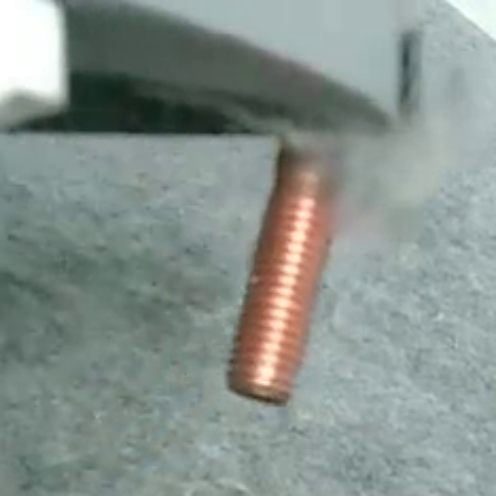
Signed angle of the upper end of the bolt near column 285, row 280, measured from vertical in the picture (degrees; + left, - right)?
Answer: -14
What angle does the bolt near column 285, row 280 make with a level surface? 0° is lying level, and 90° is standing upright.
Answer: 37 deg
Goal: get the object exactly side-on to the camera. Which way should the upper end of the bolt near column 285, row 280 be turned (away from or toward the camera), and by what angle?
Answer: Turn it 16 deg toward the camera
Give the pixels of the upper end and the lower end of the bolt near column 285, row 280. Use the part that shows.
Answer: column 316, row 155 and column 256, row 399
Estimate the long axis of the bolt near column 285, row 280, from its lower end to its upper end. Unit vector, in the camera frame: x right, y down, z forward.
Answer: [0.26, -0.92, 0.30]
